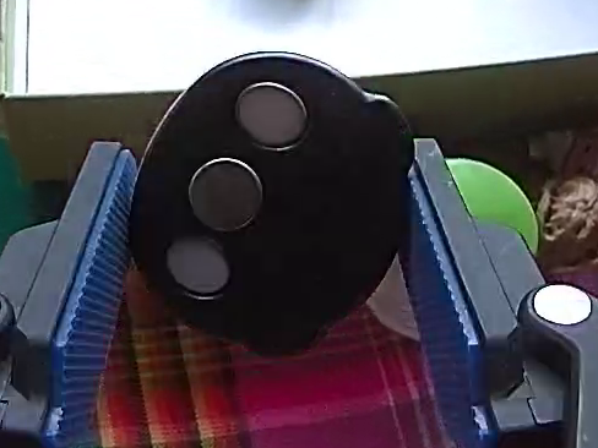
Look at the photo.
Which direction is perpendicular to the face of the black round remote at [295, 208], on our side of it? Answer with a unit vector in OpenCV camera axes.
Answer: [-0.04, 0.17, -0.98]
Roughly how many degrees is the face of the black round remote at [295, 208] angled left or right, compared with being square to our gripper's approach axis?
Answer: 6 deg left
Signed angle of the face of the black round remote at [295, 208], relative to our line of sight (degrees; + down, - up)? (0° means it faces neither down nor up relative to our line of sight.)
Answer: 9
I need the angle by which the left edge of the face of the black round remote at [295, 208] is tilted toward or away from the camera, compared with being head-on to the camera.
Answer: 2 deg away from the camera
